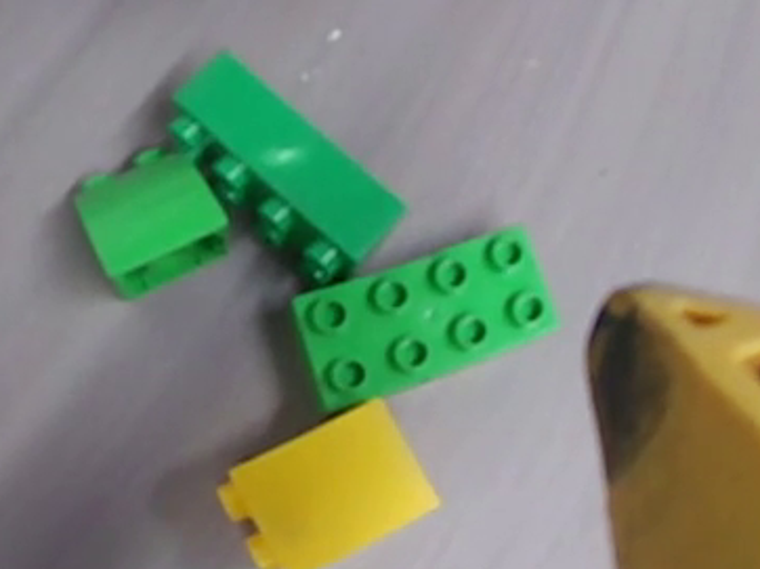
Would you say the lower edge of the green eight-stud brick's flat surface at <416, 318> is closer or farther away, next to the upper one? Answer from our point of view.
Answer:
Closer
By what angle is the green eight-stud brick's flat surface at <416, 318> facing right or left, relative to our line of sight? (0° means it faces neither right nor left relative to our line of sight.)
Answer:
11° right
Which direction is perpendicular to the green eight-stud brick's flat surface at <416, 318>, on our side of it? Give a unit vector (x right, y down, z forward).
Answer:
(0.15, -0.22, -0.96)
